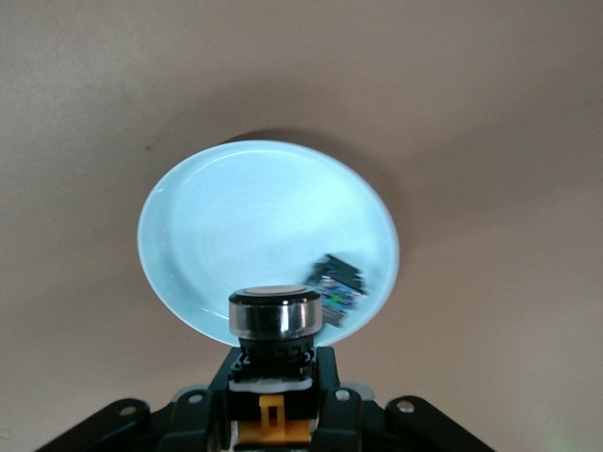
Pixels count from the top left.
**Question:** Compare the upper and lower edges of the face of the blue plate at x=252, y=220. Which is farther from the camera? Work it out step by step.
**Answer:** Normal (right, down, forward): x=-0.04, y=0.51, z=-0.86
Result: lower

